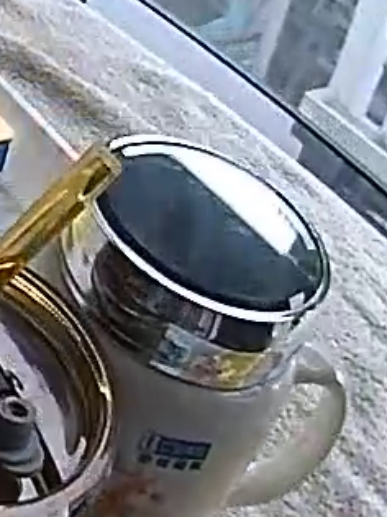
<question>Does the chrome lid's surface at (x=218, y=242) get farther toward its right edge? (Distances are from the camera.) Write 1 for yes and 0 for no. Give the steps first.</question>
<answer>Normal (right, down, forward): x=0.39, y=-0.75, z=-0.53
Result: 1</answer>
